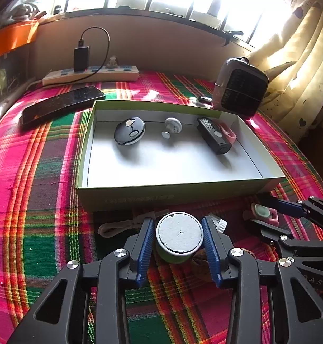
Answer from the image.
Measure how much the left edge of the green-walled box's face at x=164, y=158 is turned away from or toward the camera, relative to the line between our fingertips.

toward the camera by 15 degrees

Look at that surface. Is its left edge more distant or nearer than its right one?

nearer

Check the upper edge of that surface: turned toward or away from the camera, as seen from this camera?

away from the camera

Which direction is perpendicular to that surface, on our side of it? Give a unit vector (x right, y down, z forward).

x=0.20, y=-0.63, z=-0.75

